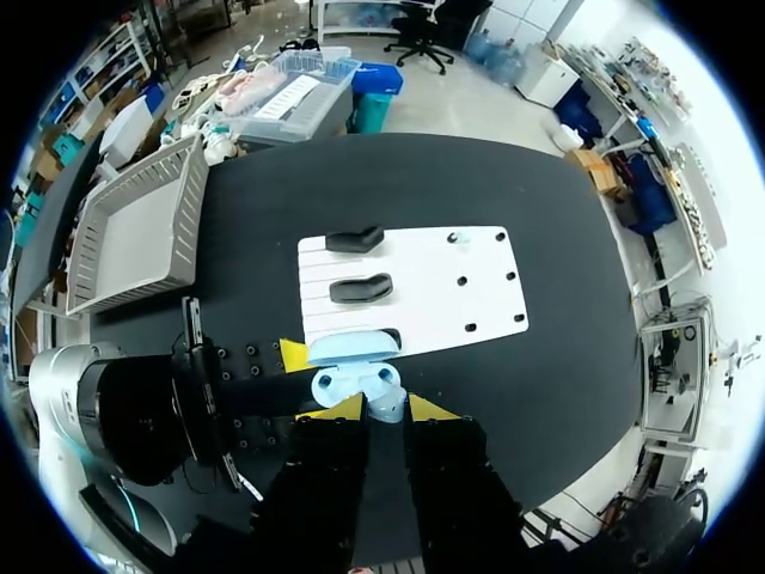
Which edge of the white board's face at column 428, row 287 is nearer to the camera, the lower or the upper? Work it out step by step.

Normal (right, down, forward): (0.11, -0.23, -0.97)
Result: the lower edge

